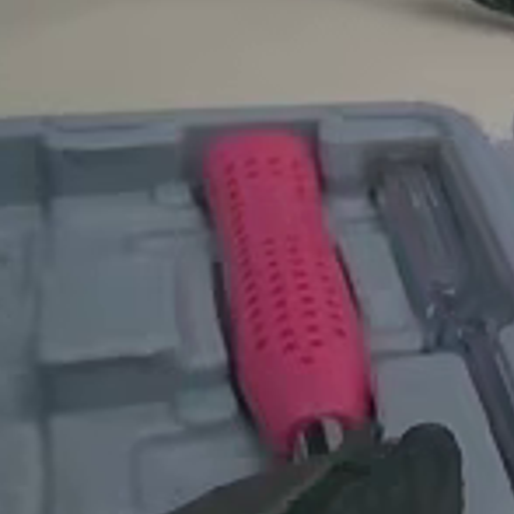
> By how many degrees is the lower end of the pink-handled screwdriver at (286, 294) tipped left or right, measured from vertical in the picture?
Right by 10°.
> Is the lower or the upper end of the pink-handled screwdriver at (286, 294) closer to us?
Lower.
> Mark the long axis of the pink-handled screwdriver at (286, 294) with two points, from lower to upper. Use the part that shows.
(316, 454) and (257, 131)
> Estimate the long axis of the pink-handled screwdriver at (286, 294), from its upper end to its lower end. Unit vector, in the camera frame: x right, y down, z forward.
(0.07, 0.52, -0.85)
